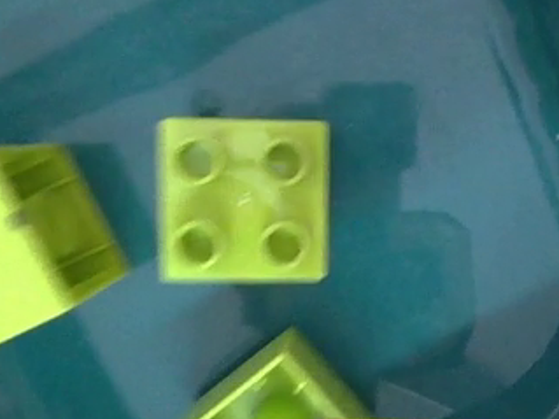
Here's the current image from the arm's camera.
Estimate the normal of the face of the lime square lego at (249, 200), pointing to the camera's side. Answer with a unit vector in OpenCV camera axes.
x=-0.09, y=0.12, z=-0.99
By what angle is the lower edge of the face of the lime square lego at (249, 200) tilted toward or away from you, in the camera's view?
6° away
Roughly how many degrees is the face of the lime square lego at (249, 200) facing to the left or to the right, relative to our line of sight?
8° left
